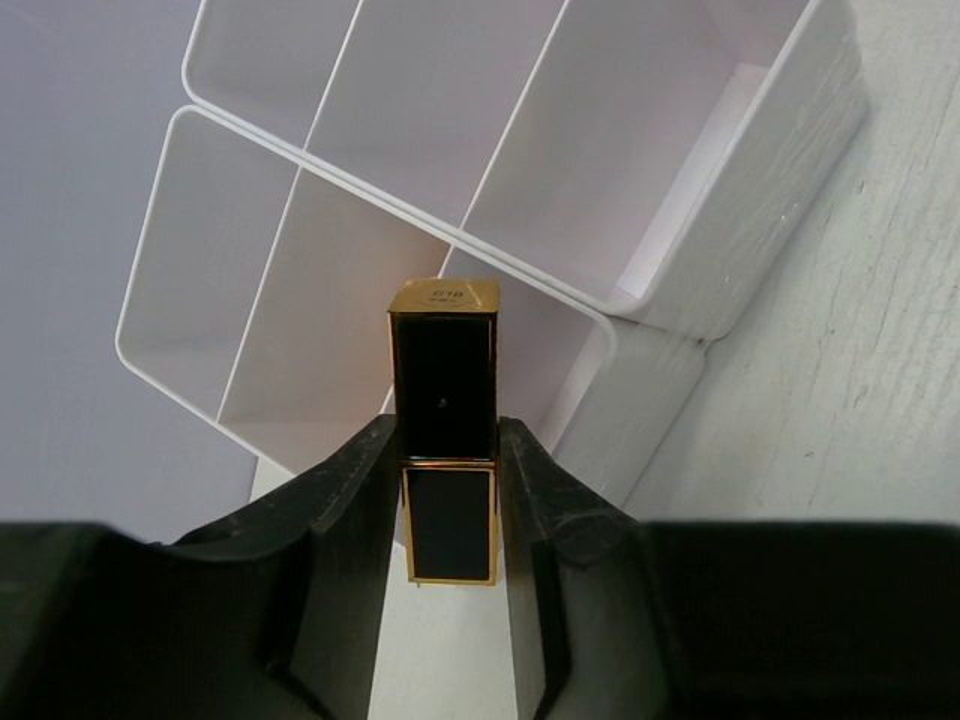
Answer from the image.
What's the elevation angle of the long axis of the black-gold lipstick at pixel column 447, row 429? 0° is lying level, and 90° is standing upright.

20°.

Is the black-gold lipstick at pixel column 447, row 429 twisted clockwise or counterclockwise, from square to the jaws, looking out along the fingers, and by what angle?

3° counterclockwise.

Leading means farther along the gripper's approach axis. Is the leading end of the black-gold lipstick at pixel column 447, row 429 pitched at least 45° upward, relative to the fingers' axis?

Yes.

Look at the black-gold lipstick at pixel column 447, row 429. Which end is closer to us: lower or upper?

The upper end.

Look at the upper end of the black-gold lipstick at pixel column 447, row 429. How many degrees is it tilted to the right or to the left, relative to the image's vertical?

4° to the left.

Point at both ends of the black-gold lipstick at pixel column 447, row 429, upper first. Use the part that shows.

column 437, row 280 and column 457, row 586

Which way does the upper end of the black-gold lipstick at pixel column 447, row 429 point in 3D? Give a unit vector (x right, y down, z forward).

(-0.04, -0.94, -0.35)

